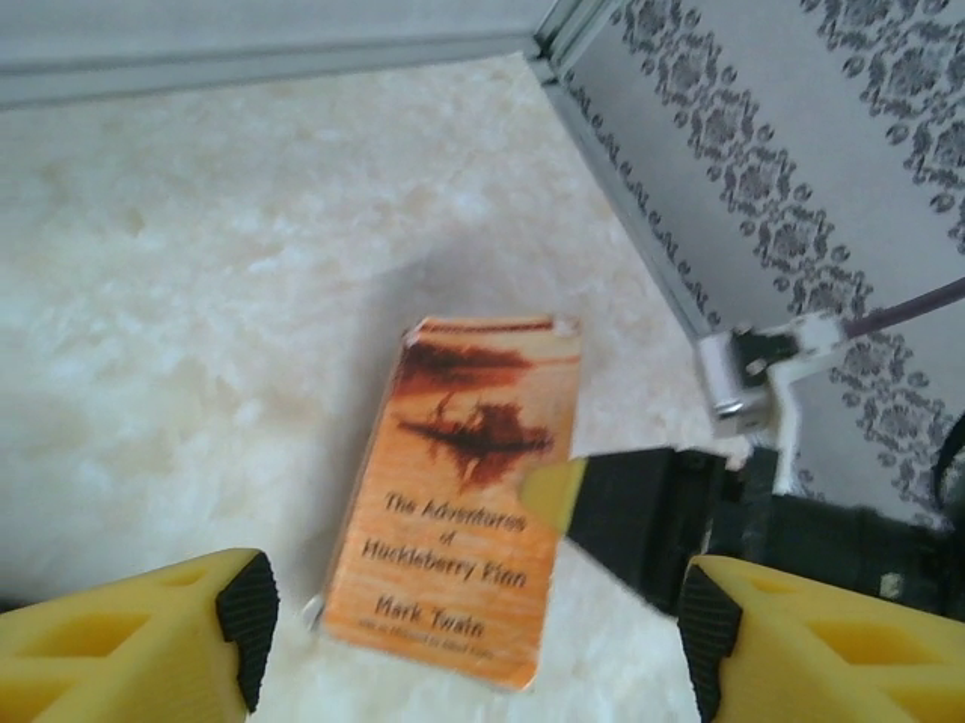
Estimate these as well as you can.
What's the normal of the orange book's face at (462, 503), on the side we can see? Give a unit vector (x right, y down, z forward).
[-0.18, -0.41, -0.90]
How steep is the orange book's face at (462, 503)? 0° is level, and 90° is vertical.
37°
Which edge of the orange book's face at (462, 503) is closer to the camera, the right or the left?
right
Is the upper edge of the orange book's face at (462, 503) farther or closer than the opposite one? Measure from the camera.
farther
